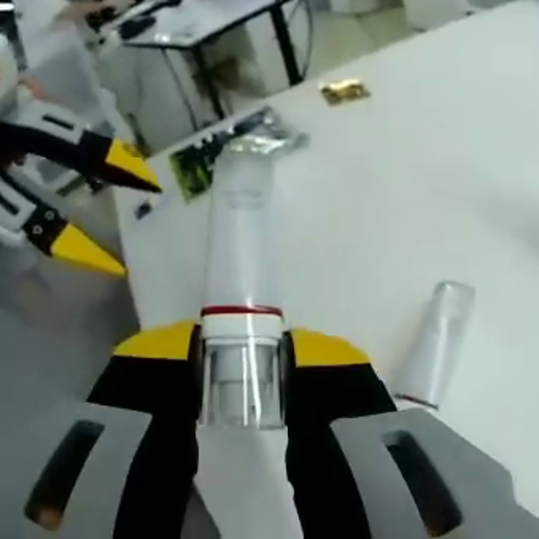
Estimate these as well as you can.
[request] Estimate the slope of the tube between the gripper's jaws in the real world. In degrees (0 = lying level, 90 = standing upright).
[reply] 9°
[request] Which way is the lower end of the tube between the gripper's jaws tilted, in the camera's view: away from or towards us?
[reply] towards
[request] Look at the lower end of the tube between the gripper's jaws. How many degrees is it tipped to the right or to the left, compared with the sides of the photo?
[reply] 0°
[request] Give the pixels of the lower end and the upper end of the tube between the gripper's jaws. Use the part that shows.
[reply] <241, 429> and <239, 137>
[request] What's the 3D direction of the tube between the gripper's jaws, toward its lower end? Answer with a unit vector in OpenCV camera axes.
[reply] x=0.06, y=0.89, z=-0.45
